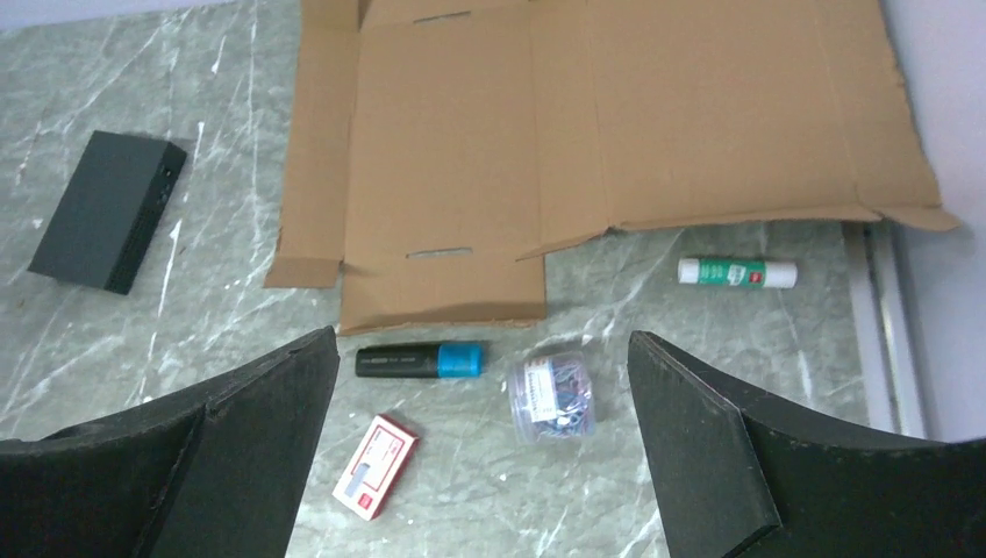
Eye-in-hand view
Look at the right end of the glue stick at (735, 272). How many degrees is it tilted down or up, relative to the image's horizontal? Down by 3°.
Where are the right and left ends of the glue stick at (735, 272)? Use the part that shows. (799, 276) and (678, 270)
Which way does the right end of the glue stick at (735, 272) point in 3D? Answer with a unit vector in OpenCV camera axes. (0.97, 0.06, -0.23)
